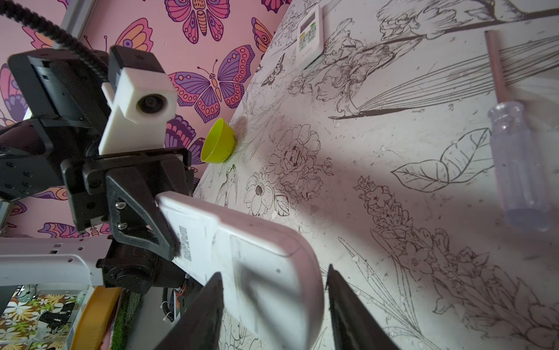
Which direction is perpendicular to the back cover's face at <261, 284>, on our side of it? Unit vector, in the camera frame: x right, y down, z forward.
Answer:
(-0.59, 0.22, -0.78)
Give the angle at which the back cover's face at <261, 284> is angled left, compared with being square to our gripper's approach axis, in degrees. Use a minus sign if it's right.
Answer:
39
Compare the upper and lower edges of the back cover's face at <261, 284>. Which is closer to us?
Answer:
the upper edge
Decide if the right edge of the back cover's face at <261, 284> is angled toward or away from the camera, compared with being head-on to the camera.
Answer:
toward the camera
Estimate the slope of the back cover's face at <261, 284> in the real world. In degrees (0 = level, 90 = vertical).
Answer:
37 deg
